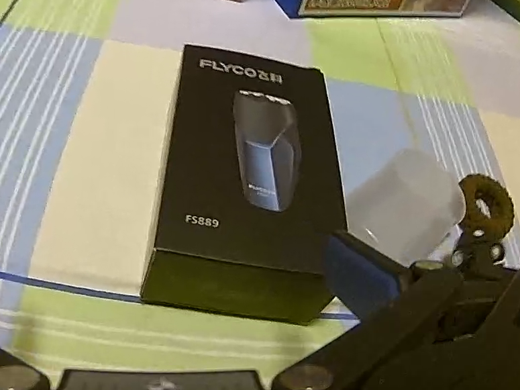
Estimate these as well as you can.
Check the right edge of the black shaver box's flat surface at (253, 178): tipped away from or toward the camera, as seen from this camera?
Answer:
away from the camera
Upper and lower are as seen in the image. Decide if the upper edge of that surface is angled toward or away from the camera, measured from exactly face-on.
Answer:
away from the camera
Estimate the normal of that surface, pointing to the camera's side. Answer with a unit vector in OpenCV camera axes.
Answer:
x=0.31, y=-0.57, z=-0.77
